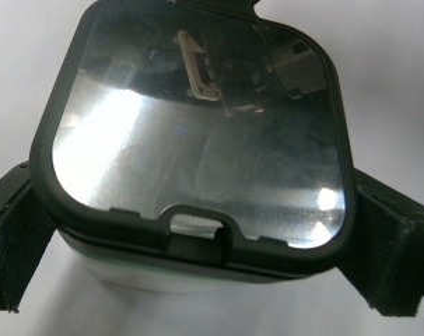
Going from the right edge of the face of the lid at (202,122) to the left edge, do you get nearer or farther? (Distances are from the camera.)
Nearer.
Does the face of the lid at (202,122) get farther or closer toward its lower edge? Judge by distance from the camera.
Closer.
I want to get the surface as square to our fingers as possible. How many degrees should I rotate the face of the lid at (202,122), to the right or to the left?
Turn it left by 10°.
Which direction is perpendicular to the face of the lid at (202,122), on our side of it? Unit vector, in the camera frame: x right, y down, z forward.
x=0.31, y=-0.40, z=-0.86
